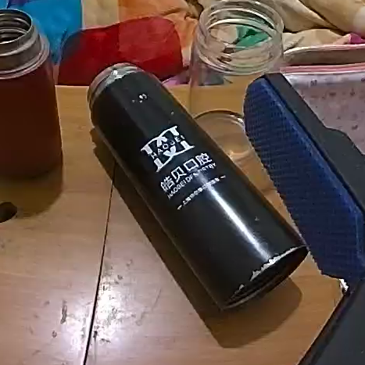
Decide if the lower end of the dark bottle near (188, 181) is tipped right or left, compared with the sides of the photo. Right
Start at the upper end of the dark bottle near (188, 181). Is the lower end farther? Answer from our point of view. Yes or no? No
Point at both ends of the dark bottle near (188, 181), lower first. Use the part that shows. (271, 289) and (105, 70)
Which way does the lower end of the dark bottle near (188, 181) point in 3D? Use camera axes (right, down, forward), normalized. (0.53, 0.71, -0.47)
